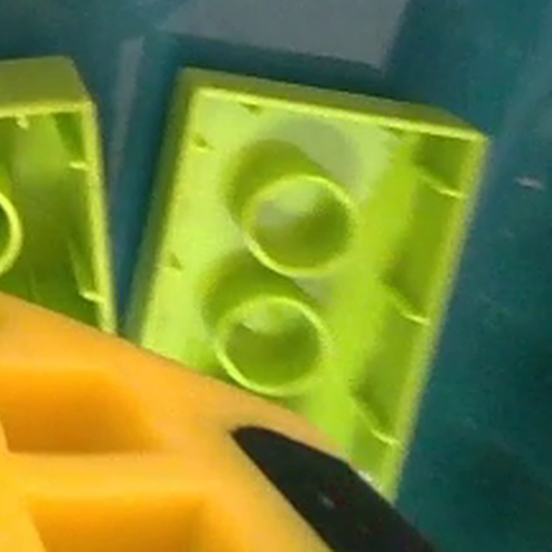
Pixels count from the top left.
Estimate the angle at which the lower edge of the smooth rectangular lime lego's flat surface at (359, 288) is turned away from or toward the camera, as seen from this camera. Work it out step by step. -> Normal (right, down, forward): [0.24, 0.43, -0.87]
Result: 27° away from the camera
